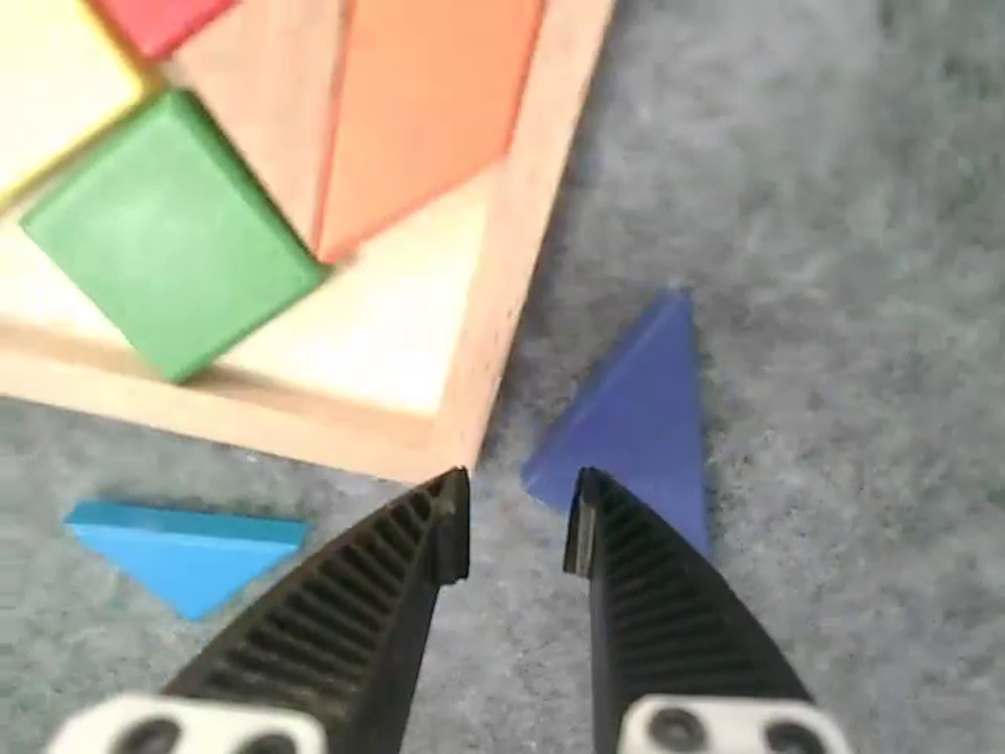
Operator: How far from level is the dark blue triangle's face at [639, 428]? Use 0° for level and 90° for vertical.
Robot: 3°
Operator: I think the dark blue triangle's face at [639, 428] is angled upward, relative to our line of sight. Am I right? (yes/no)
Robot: no
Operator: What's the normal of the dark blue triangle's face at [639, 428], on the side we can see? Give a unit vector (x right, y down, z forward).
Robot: x=0.03, y=0.46, z=-0.89
